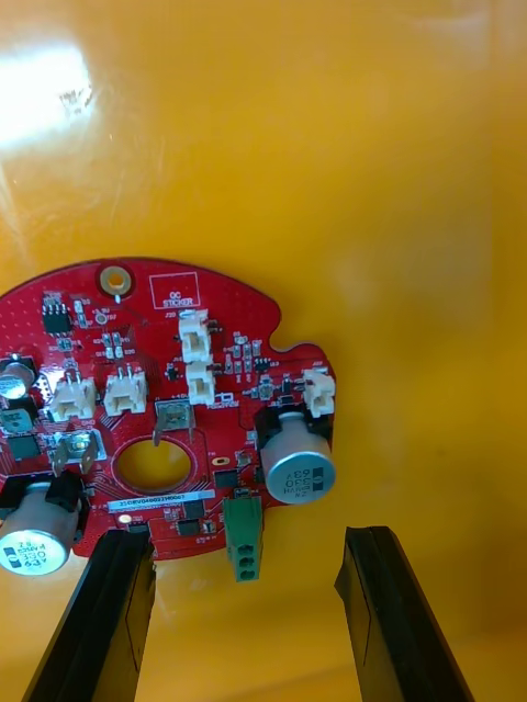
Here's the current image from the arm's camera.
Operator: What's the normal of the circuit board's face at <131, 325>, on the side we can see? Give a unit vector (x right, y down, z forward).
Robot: (0.15, 0.48, -0.87)
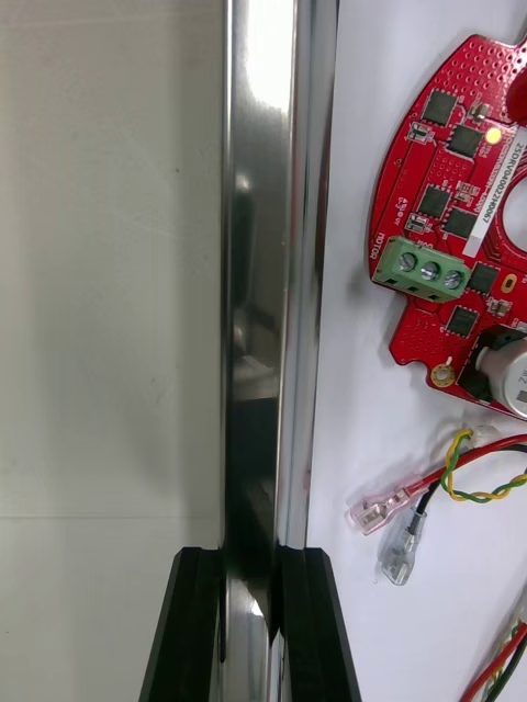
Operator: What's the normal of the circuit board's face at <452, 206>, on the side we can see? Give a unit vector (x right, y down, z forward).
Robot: (-0.06, 0.23, -0.97)
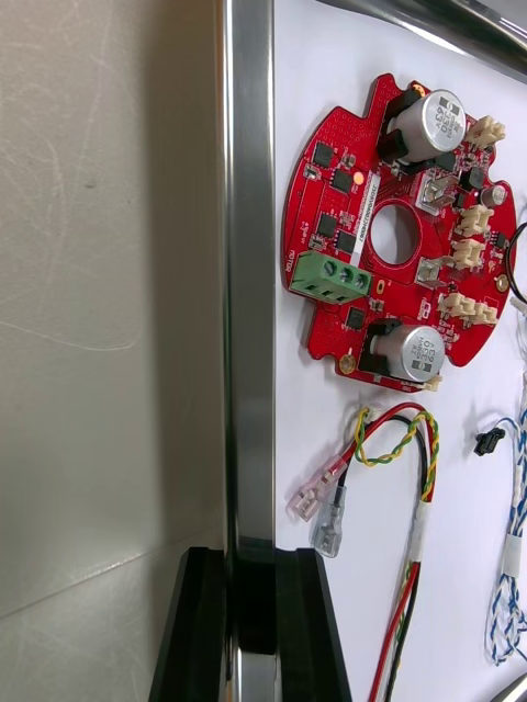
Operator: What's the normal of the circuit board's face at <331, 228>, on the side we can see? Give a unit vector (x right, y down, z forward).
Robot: (0.40, 0.14, -0.91)
